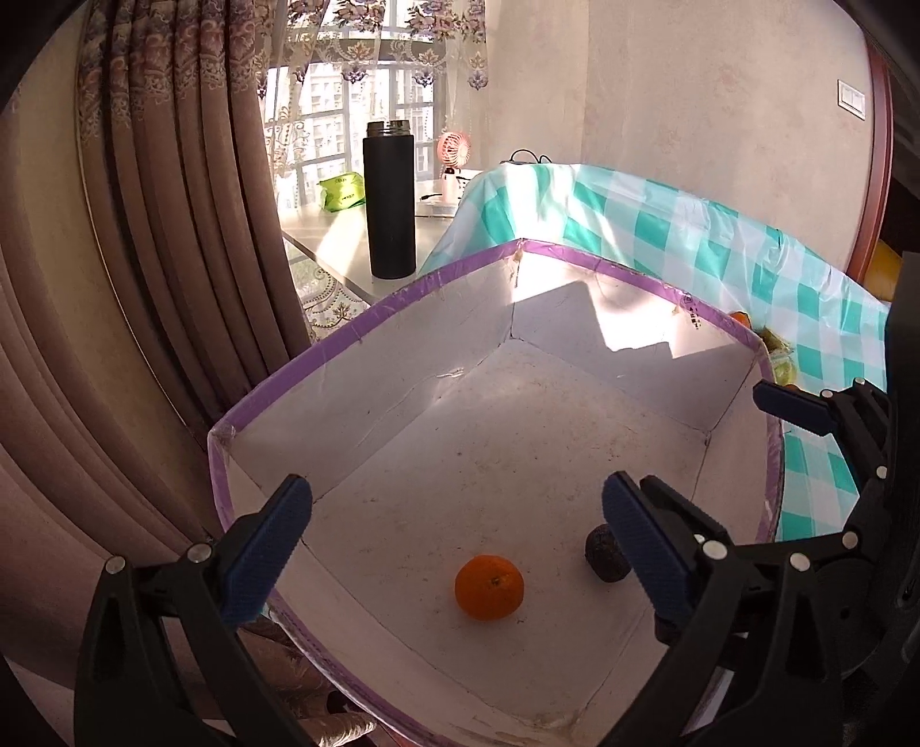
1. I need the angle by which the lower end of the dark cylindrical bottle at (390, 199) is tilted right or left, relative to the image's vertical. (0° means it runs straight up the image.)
Right by 2 deg.
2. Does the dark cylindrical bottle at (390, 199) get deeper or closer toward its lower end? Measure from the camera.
Deeper.
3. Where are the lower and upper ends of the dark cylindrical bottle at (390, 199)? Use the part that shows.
(394, 279) and (389, 120)
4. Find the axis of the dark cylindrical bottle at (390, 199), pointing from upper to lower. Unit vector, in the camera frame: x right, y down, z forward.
x=-0.03, y=0.79, z=0.61
